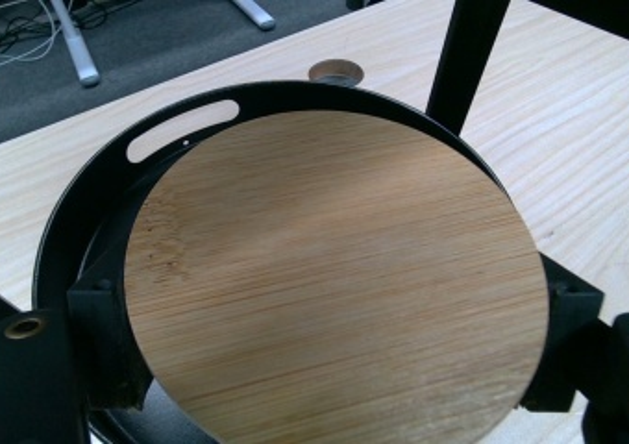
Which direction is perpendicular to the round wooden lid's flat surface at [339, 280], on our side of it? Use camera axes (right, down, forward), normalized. x=0.08, y=-0.47, z=-0.88
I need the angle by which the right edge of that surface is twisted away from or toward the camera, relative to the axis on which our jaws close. 0 deg.
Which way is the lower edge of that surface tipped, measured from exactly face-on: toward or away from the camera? Toward the camera.
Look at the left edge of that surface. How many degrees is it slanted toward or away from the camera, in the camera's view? 9 deg toward the camera.
